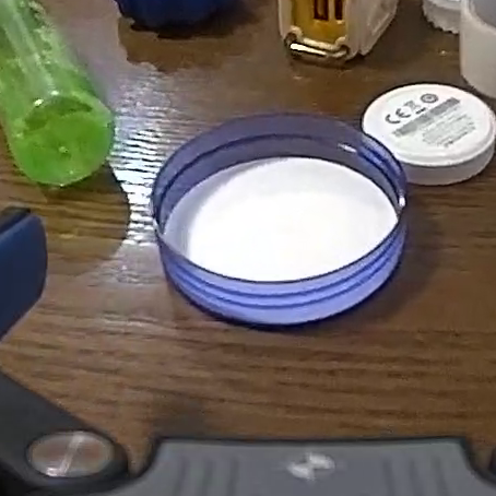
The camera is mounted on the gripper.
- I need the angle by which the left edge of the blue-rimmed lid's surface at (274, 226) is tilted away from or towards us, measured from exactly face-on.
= 1 degree towards us.
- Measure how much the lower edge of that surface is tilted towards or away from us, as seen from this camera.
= 50 degrees towards us.
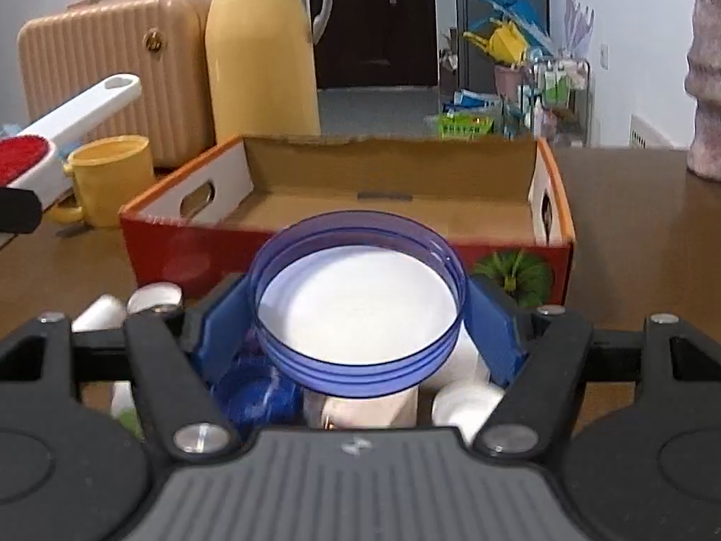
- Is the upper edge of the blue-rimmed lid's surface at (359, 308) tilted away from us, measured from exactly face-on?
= Yes.
